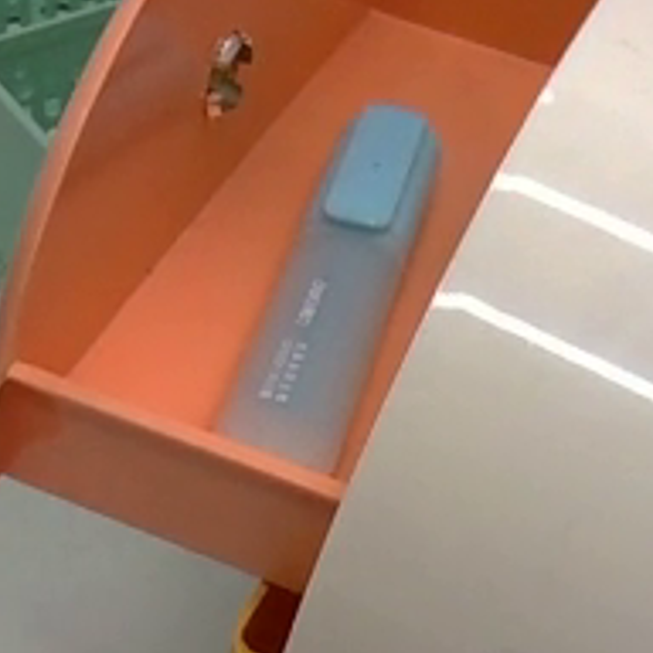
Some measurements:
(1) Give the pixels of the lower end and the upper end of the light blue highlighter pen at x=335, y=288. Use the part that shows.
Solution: x=275, y=454 and x=401, y=107
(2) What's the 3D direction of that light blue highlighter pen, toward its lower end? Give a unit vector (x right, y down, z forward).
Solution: [-0.22, 0.62, -0.75]
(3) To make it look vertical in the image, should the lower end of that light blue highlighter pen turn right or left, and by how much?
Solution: Turn it 20 degrees right.
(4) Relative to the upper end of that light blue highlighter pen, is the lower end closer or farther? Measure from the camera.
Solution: Closer.
